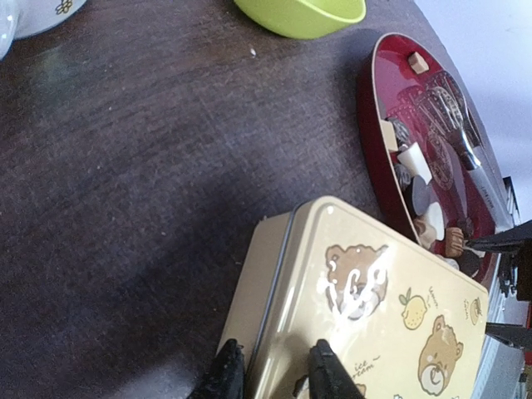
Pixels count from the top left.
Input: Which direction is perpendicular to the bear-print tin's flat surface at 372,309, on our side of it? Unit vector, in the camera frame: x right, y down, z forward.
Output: [0.45, -0.18, -0.88]
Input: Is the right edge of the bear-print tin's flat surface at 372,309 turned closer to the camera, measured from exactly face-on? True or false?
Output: False.
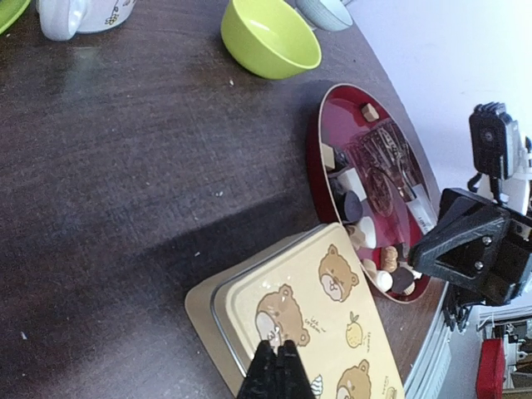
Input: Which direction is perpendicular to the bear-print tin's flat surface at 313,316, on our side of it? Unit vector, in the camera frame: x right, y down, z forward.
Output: [0.63, -0.28, -0.73]
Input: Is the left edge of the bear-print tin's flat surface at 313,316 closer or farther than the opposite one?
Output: Closer.
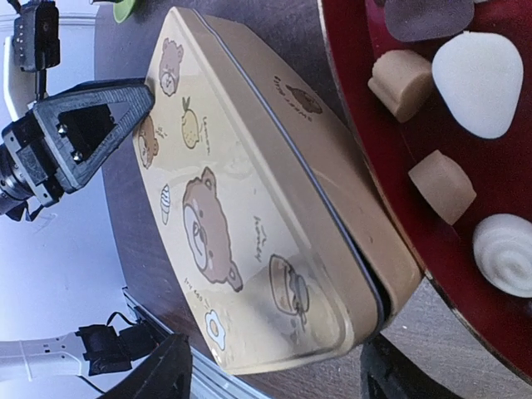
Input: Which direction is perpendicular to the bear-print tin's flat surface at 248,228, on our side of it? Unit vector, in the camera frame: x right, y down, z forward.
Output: [-0.76, 0.14, -0.64]
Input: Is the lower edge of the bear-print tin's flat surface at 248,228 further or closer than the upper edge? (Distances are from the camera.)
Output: Further.
